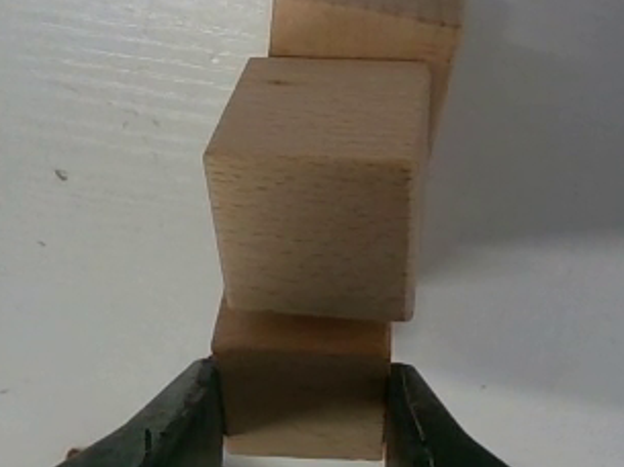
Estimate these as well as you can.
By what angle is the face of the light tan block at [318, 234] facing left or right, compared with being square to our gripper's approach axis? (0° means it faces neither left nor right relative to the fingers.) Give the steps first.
Normal (right, down, forward): x=-0.19, y=0.63, z=-0.75
Fingers: x=0.03, y=-0.73, z=0.69
Result: left by 9 degrees
